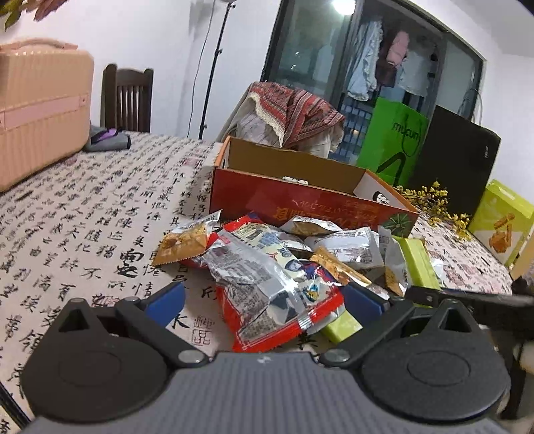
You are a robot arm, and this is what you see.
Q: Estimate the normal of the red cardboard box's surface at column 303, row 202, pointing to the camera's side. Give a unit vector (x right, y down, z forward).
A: x=0.05, y=0.52, z=-0.85
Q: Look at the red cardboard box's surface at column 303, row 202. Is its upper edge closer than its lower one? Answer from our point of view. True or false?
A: true
